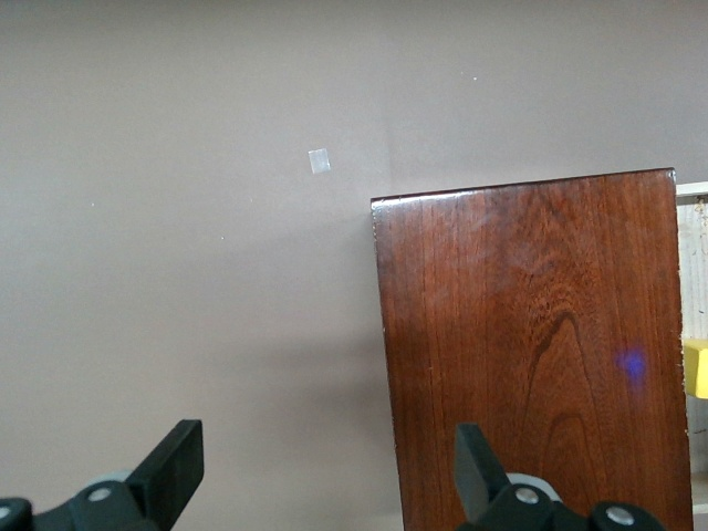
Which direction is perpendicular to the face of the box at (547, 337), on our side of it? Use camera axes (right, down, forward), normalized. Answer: (-0.02, 0.07, -1.00)
